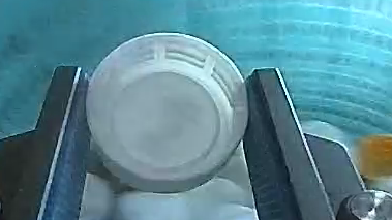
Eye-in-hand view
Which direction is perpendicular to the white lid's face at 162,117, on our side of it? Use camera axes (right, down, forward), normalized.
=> x=0.01, y=-0.01, z=-1.00
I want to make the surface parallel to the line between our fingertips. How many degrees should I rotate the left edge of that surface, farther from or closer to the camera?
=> Turn it closer to the camera by 3°
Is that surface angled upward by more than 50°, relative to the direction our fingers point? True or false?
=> False
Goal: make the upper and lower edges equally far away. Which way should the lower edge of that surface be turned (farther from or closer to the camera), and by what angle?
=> 0°
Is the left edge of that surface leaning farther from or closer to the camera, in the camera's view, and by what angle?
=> Farther by 3°
